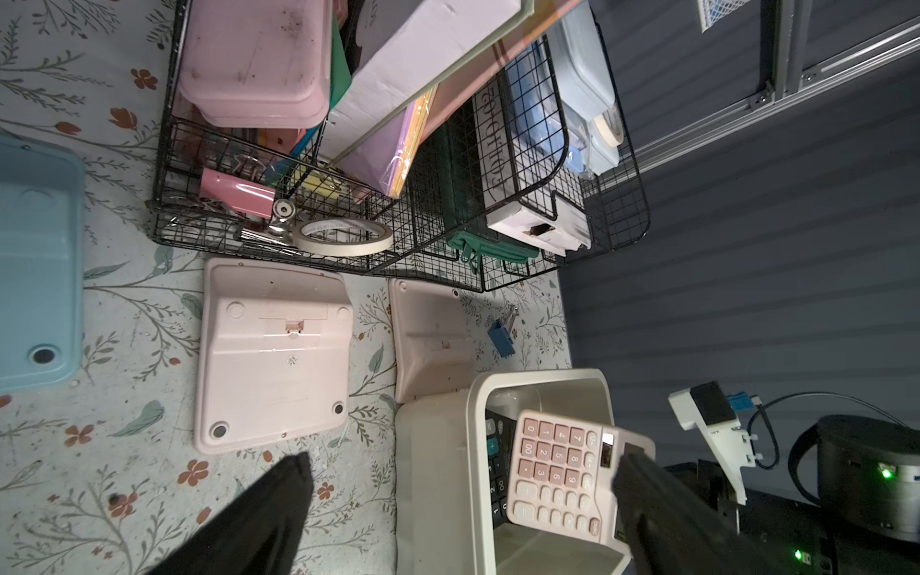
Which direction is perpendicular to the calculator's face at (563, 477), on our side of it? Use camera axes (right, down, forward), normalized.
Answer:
x=-0.19, y=-0.32, z=-0.93
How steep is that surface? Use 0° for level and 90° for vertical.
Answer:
57 degrees
